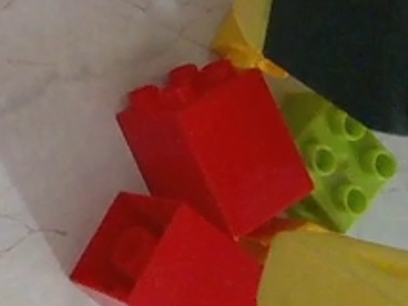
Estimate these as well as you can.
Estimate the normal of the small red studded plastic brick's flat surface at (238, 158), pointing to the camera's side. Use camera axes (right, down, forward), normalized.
(0.58, -0.01, -0.81)
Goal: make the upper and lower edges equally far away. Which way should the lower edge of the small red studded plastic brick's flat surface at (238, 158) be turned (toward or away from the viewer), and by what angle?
0°.
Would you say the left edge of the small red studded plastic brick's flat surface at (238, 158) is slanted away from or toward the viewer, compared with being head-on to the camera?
Toward.
